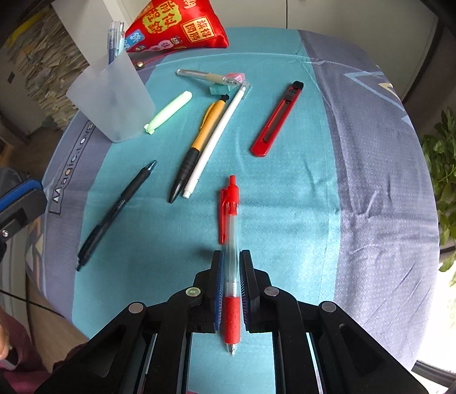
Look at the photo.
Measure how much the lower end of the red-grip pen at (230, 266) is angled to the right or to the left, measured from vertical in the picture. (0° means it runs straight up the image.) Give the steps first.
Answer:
Ends: lower (233, 355); upper (228, 175)
Result: right by 2°
